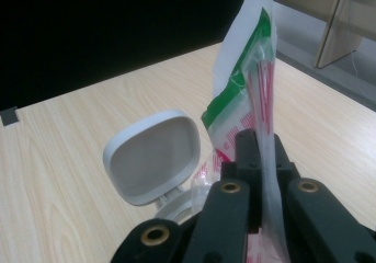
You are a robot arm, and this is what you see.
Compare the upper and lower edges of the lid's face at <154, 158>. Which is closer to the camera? Upper
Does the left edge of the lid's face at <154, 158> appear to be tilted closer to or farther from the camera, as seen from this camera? Closer
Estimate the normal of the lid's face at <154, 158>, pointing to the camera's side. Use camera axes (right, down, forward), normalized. (0.60, 0.51, -0.62)
